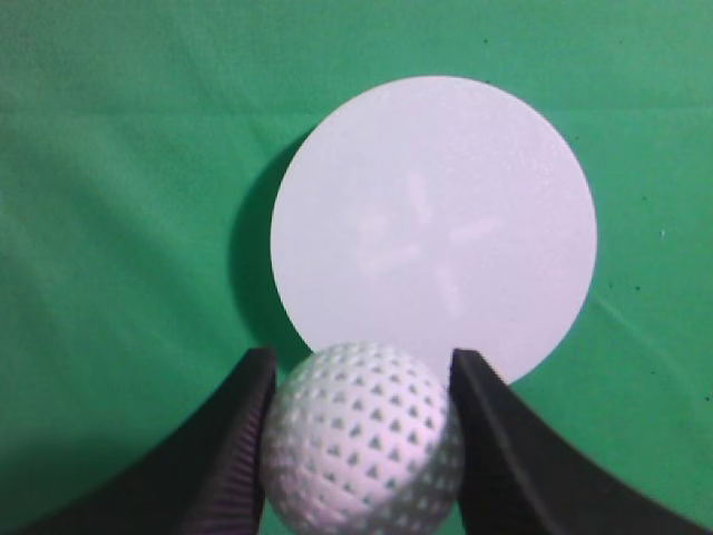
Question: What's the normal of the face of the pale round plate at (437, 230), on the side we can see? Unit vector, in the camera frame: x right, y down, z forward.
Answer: x=-0.03, y=0.10, z=-0.99

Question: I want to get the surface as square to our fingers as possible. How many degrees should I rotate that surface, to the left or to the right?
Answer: Turn it to the right by 2°.

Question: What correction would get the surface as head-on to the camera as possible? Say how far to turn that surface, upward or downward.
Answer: Turn it upward by 2°.

